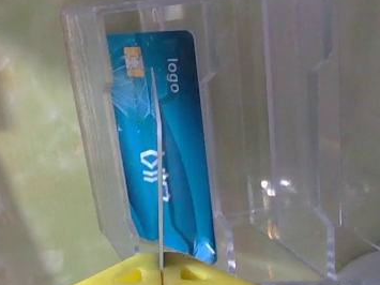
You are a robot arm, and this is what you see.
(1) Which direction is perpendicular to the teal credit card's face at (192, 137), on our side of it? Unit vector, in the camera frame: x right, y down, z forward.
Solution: (-0.49, 0.35, -0.80)
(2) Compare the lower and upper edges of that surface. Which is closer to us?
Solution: the upper edge
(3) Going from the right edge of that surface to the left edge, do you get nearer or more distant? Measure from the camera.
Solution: more distant
